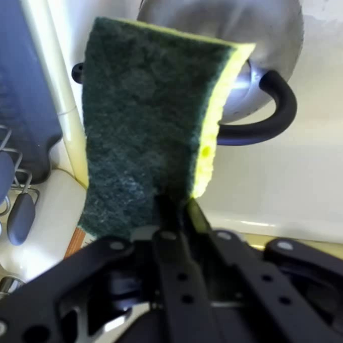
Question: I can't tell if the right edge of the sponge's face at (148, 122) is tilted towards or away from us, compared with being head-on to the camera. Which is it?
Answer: towards

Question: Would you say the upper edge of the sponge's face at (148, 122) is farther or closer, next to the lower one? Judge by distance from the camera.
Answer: closer

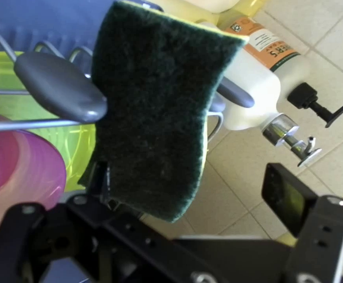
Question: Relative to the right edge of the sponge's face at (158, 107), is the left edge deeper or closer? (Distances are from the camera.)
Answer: deeper

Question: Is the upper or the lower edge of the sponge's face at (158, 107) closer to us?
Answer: upper

